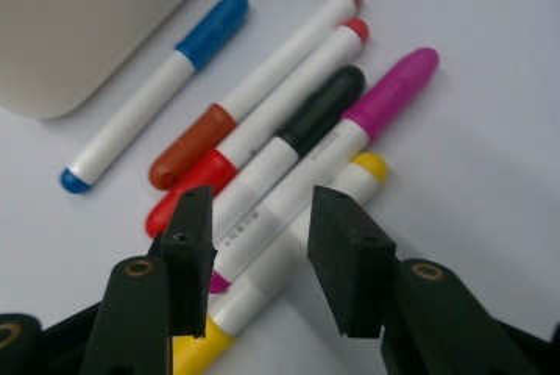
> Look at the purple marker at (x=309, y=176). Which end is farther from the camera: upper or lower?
upper
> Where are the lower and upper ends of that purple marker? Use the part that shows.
(x=204, y=283) and (x=433, y=50)
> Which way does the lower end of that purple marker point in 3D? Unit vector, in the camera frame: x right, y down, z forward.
[-0.69, 0.70, -0.16]
